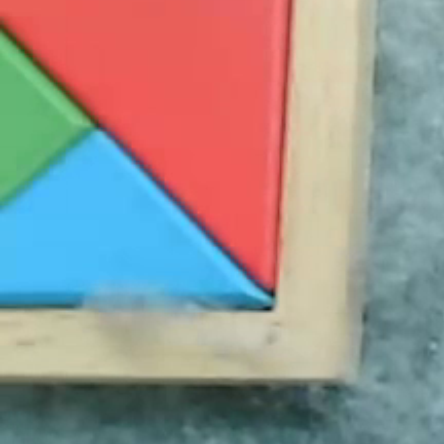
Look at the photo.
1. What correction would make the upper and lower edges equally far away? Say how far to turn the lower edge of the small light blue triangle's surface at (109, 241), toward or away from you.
Turn it 13° away from me.
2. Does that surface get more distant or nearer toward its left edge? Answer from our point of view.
More distant.
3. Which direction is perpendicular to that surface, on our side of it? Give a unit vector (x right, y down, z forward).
x=-0.35, y=-0.23, z=-0.91
